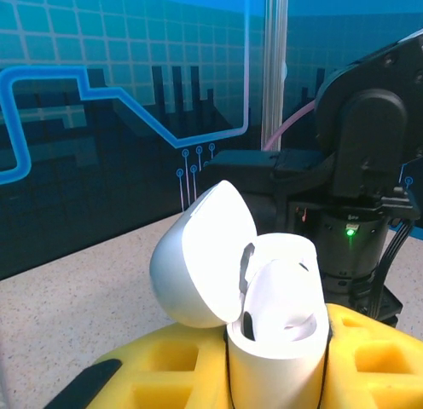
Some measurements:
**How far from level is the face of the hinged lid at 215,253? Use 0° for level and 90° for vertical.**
60 deg

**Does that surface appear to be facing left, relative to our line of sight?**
No

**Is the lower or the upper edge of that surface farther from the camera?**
Upper

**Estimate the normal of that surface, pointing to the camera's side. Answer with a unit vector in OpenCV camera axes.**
[0.84, -0.42, -0.35]

